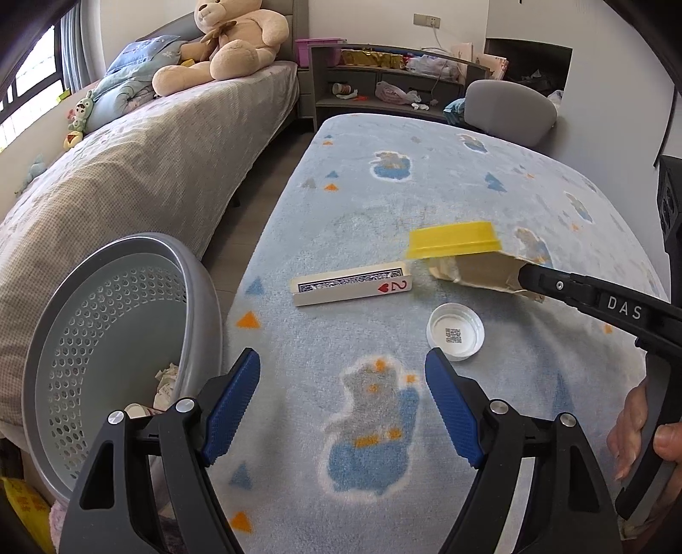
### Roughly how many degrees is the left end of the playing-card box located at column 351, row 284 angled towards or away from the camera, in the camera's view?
8° towards

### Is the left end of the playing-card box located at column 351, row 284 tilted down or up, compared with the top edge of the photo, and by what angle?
9° down

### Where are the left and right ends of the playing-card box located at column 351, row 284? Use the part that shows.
column 291, row 294 and column 411, row 275

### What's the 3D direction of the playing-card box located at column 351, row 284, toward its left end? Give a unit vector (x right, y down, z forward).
(-0.98, 0.15, -0.10)

